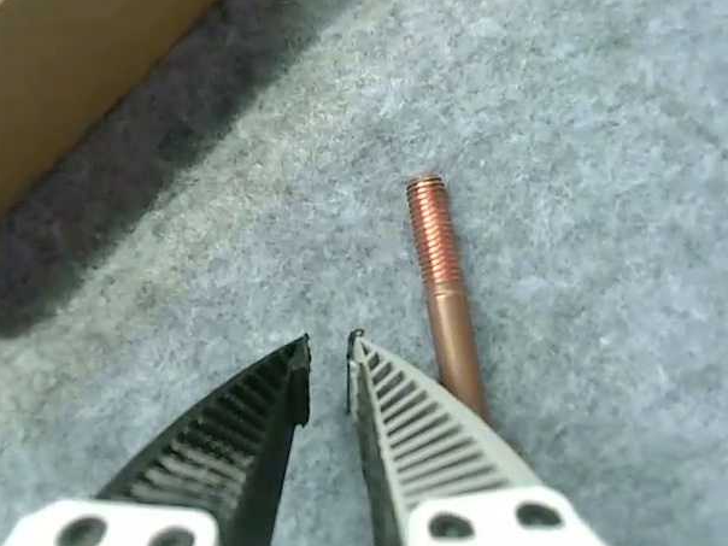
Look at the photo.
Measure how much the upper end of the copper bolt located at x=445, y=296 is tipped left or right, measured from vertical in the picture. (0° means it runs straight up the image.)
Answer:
11 degrees left
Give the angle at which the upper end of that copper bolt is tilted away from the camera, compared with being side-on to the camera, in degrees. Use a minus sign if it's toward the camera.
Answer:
3
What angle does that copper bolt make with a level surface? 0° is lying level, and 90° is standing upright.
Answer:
1 degree
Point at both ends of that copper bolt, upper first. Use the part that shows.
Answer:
x=422, y=176 and x=470, y=422
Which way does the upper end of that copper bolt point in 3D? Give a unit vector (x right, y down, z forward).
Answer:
x=-0.17, y=-0.98, z=0.12
